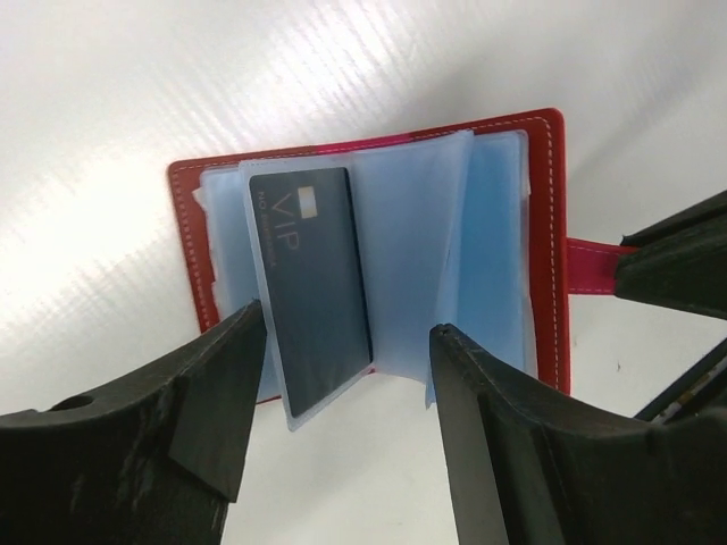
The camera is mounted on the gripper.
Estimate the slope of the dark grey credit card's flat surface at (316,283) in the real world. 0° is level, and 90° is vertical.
37 degrees.
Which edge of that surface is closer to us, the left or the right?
The left edge.
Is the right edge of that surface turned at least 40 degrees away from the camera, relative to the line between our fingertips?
Yes.
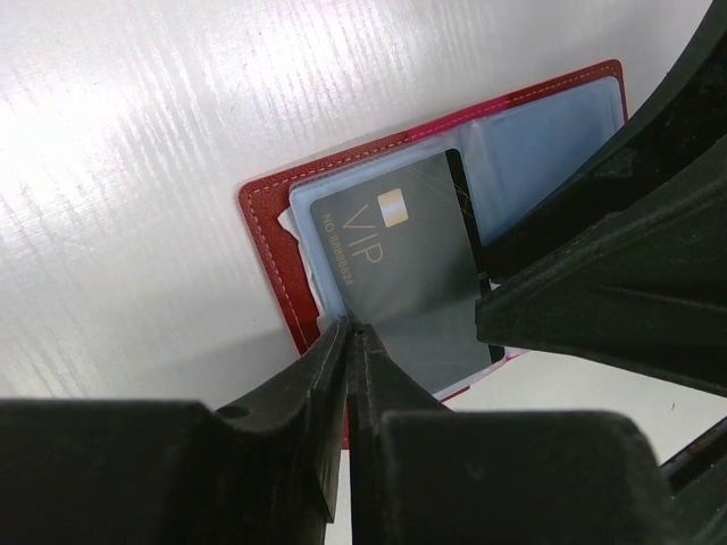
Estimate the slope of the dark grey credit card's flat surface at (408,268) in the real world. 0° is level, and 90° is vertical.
4 degrees.
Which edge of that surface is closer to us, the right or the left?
The left edge.
